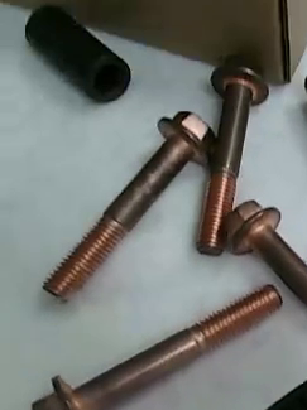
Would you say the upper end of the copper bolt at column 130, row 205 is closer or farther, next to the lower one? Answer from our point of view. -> Farther.
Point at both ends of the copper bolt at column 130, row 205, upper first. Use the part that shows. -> column 202, row 120 and column 54, row 295
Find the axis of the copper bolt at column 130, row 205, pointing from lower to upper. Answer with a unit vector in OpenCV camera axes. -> [0.60, -0.77, 0.22]
